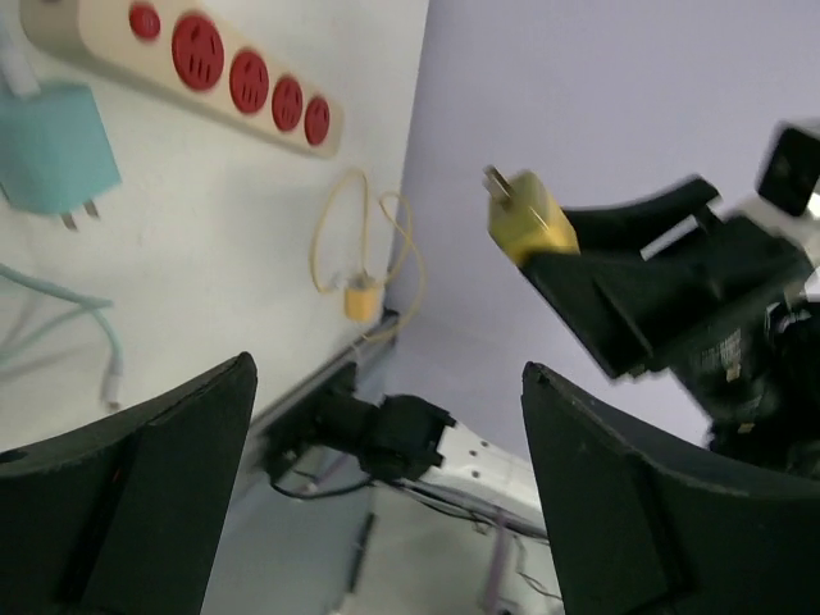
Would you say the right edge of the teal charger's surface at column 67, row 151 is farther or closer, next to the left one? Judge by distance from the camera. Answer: Farther.
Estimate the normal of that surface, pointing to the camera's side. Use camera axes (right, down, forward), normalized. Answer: [0.93, 0.22, -0.29]
